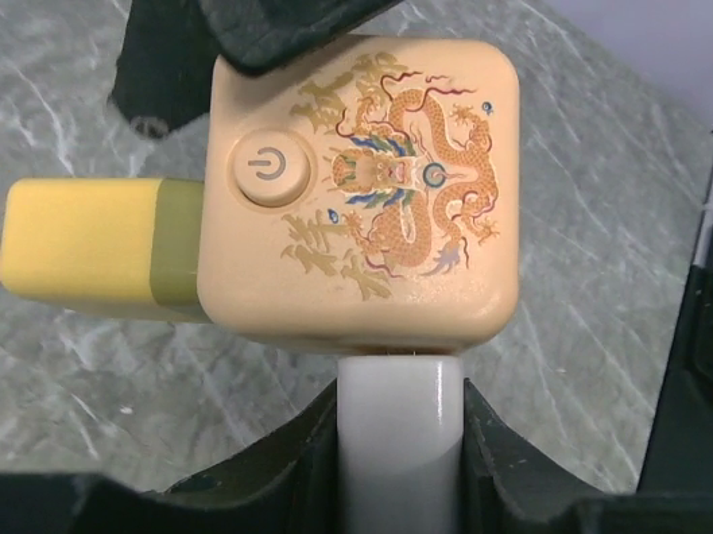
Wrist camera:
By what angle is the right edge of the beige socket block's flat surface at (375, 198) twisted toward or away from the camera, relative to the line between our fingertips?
away from the camera by 3°

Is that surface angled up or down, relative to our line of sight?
up

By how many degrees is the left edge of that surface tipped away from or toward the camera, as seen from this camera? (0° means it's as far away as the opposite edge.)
away from the camera by 4°

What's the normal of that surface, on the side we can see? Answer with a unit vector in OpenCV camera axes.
x=-0.10, y=-0.19, z=-0.98

